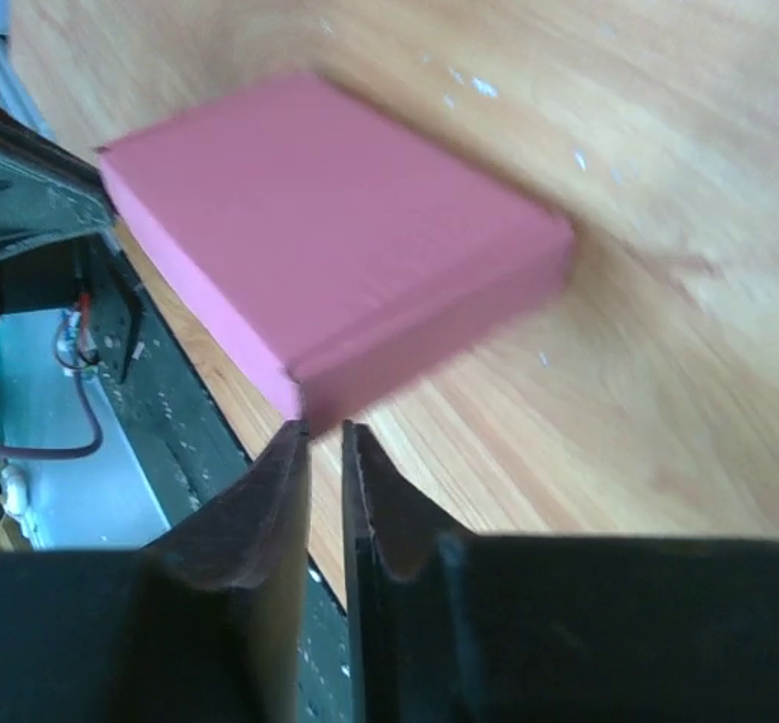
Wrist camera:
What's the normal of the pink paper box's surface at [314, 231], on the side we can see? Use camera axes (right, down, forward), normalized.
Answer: (0.01, -0.69, -0.73)
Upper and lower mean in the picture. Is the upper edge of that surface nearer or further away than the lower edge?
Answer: further away
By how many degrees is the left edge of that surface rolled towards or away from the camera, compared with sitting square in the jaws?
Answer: 3° away
